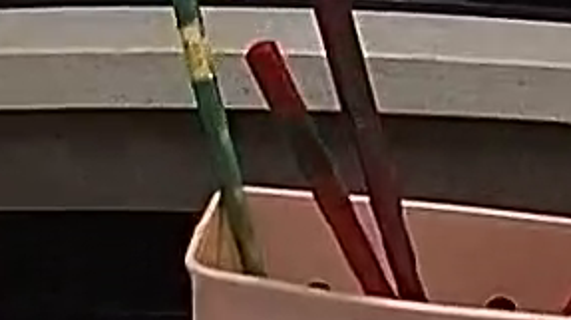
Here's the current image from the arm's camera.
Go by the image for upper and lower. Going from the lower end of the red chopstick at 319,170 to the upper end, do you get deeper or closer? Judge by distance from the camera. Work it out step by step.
Ends: upper 257,40; lower 382,300
Axis, lower to upper (right, down, forward): (-0.41, -0.81, -0.43)
Result: closer
